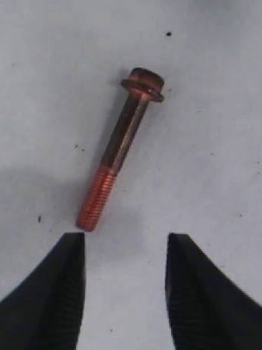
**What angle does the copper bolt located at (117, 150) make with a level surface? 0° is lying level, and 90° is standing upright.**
2 deg

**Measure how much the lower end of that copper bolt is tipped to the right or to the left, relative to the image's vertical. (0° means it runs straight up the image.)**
left by 24 deg

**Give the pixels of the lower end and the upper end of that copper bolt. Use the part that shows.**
(82, 229) and (152, 71)

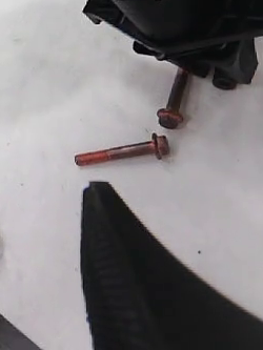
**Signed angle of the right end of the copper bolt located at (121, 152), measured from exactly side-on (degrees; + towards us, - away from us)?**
12

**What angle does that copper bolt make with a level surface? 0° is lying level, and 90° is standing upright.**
4 deg

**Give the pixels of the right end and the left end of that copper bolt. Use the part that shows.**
(168, 144) and (75, 161)

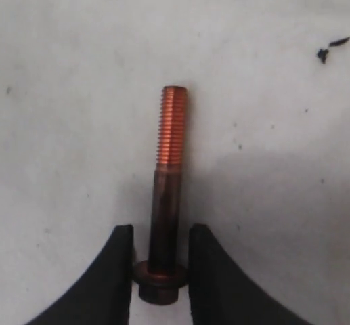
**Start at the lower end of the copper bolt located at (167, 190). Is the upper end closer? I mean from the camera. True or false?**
true

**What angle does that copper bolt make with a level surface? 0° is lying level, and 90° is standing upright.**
4 deg

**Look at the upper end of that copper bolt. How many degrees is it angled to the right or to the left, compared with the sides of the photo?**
right by 4 deg

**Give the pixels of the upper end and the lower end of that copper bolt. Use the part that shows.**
(174, 86) and (158, 304)

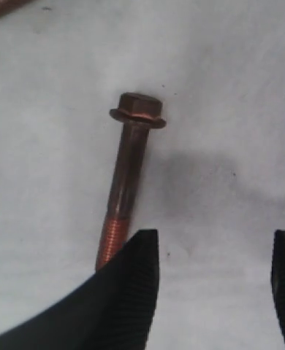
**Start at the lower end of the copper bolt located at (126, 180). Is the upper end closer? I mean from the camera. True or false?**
true

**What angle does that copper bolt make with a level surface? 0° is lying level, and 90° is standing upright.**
4 deg

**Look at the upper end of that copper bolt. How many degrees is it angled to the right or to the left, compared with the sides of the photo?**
right by 11 deg

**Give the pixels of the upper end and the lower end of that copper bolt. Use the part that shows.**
(142, 94) and (107, 271)

